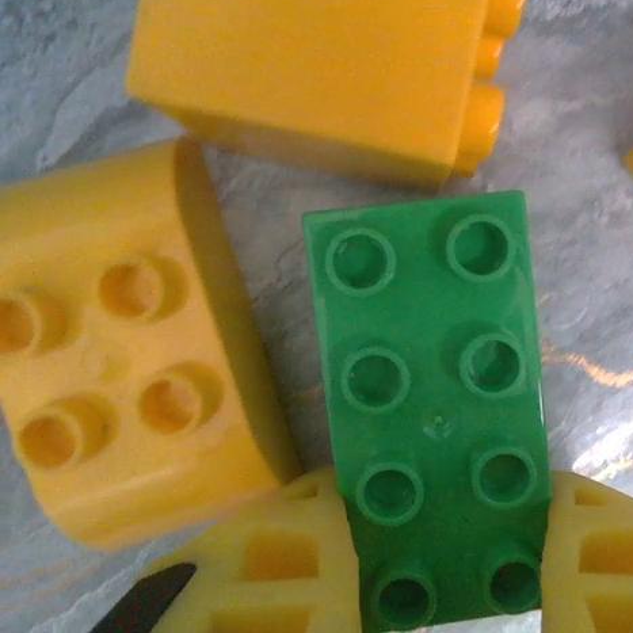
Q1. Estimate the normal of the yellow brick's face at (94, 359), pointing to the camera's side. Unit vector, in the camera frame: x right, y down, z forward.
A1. (-0.13, 0.07, -0.99)

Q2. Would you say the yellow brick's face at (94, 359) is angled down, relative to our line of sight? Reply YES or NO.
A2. YES

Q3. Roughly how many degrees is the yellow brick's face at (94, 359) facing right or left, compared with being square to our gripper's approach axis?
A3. 7 degrees right

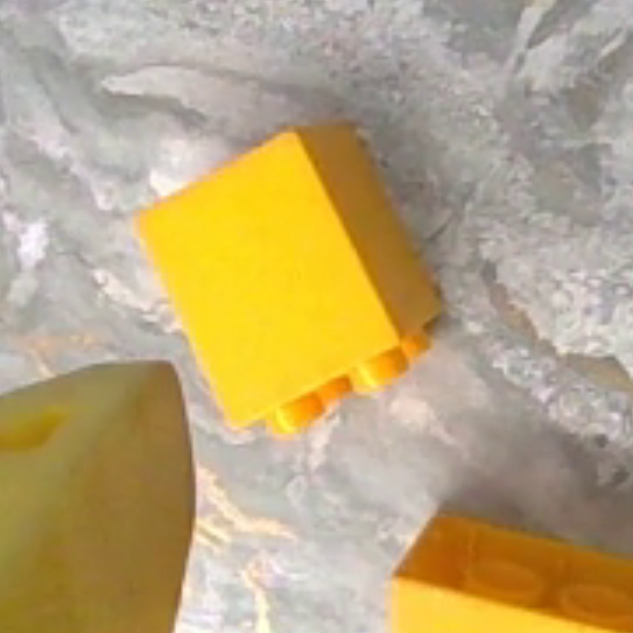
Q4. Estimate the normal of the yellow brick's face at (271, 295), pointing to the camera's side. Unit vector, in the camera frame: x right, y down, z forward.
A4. (-0.30, 0.18, -0.94)

